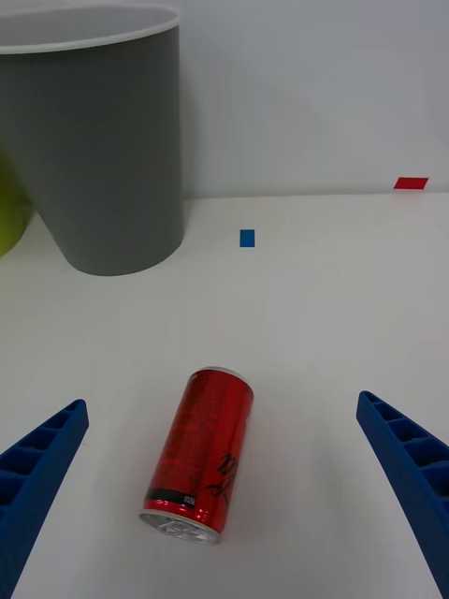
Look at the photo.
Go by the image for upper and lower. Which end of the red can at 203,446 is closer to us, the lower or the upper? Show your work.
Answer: Ends: upper 225,368; lower 177,537
Axis, lower to upper (right, down, forward): (0.23, -0.70, 0.67)
Result: Lower
